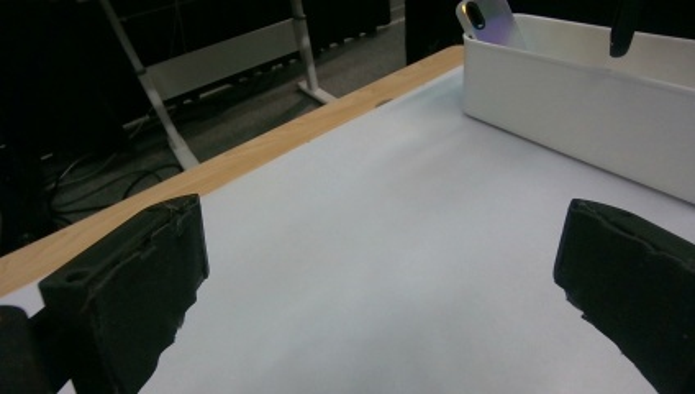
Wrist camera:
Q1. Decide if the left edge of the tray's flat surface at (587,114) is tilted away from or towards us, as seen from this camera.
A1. away

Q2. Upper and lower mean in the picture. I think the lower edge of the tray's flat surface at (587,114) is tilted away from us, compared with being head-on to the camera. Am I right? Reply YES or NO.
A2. YES

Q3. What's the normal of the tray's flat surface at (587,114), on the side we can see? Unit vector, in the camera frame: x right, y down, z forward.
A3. (-0.77, 0.51, -0.37)

